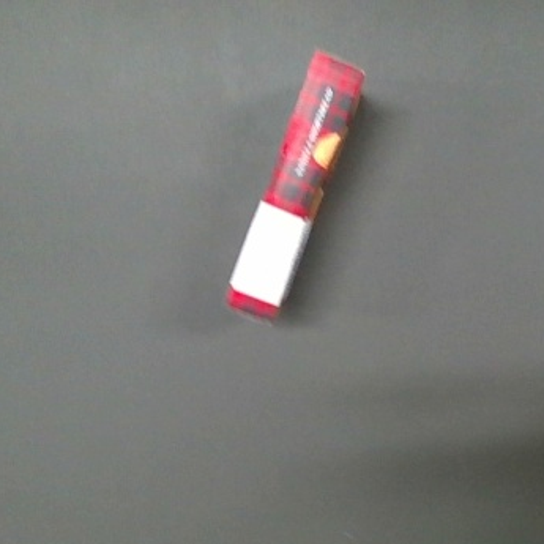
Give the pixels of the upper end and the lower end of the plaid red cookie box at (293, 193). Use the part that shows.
(342, 60) and (249, 313)
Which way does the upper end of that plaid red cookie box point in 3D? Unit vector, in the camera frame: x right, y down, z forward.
(0.35, -0.93, -0.10)
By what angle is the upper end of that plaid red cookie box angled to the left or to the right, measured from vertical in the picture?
20° right
